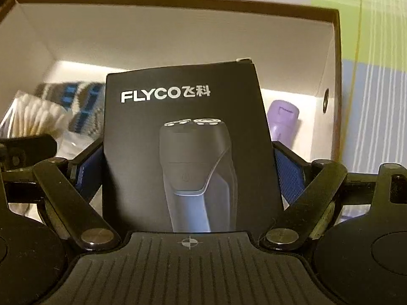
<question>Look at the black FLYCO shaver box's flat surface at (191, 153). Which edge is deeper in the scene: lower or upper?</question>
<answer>Upper.</answer>
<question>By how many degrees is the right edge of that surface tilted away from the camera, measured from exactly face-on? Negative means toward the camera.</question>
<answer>-2</answer>
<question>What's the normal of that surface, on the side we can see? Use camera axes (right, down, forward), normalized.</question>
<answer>(0.01, -0.31, -0.95)</answer>
